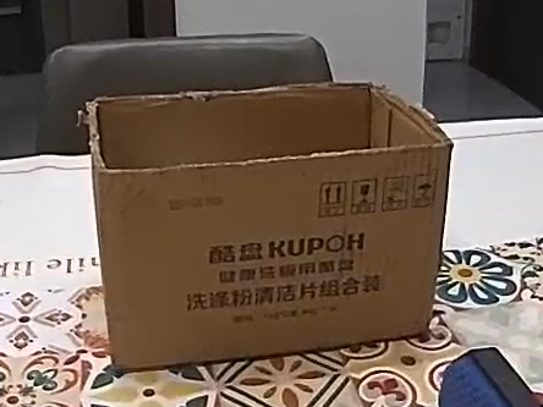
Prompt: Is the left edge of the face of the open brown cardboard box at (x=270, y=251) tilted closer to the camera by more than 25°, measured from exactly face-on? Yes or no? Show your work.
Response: Normal (right, down, forward): (0.22, 0.44, -0.87)
Result: No.

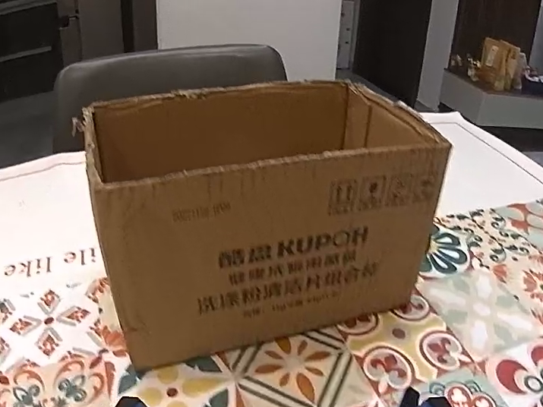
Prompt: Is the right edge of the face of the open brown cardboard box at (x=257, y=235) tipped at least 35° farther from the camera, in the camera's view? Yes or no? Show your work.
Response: Normal (right, down, forward): (0.33, 0.51, -0.80)
Result: No.

